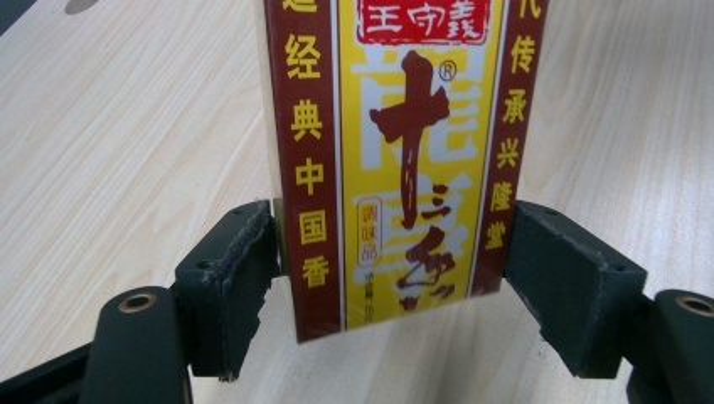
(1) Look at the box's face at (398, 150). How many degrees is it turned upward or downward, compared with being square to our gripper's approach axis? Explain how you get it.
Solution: Normal (right, down, forward): (0.26, 0.35, -0.90)
Fingers: (0.00, -0.30, 0.95)
Result: 4 degrees down
